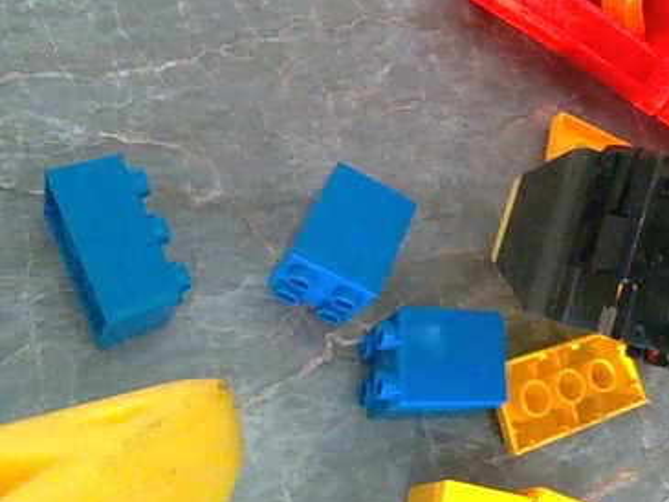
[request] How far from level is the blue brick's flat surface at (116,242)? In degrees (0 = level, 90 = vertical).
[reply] 1°
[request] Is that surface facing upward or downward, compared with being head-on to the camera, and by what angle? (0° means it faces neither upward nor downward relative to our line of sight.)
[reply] 19° upward
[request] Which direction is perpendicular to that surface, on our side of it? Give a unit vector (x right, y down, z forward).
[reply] (0.27, -0.31, -0.91)
